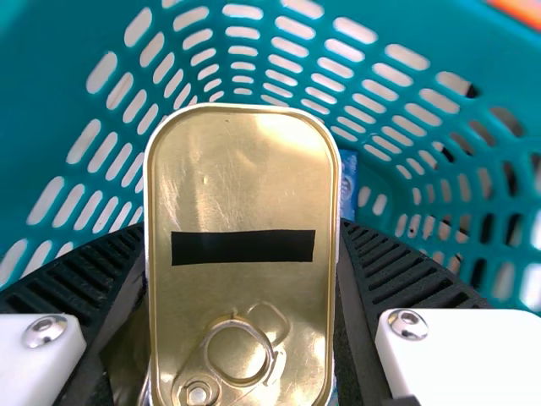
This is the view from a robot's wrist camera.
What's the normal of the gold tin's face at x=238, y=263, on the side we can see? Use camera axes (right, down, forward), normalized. (0.13, 0.01, -0.99)
